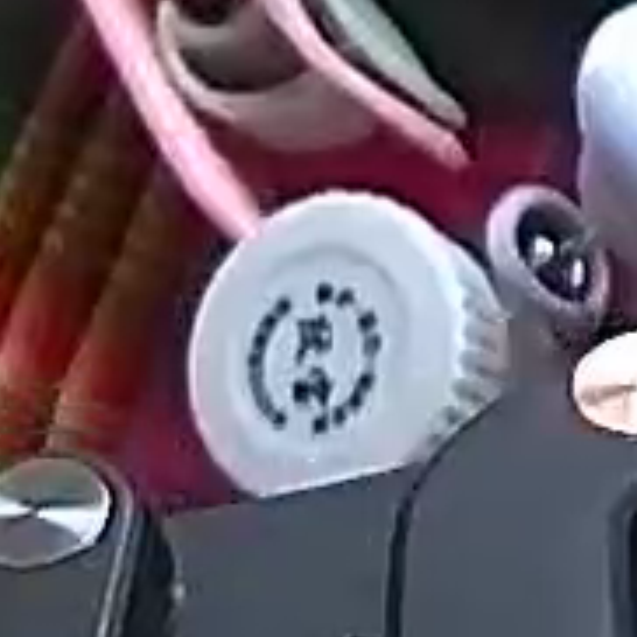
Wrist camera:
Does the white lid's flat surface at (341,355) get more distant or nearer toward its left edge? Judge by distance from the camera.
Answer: More distant.
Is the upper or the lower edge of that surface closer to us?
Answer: The lower edge.
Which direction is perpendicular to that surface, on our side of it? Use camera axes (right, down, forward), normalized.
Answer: (-0.53, -0.36, -0.77)
